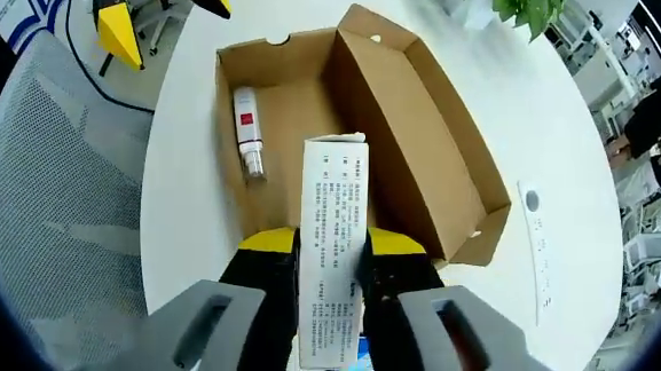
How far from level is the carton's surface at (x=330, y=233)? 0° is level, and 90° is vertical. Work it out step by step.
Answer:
Normal (right, down, forward): [0.05, -0.01, -1.00]
Up: [0.13, -0.24, -0.96]
Result: 14°
